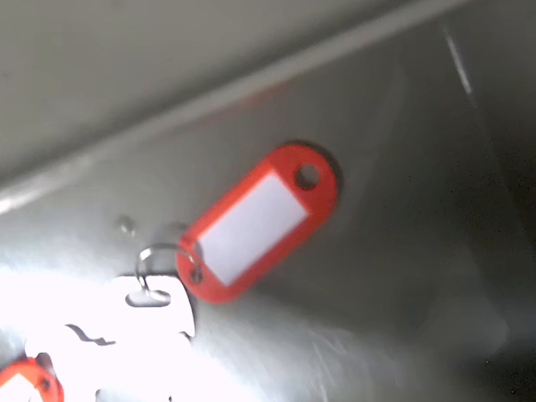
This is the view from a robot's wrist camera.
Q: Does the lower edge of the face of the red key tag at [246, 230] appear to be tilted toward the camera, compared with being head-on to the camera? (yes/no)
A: no
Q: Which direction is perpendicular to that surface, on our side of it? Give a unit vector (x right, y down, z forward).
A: x=0.00, y=0.18, z=-0.98
